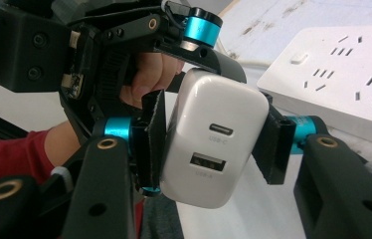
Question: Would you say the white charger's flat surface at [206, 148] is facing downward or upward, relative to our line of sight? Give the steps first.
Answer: Normal (right, down, forward): (0.00, 0.28, -0.96)
Result: Down.

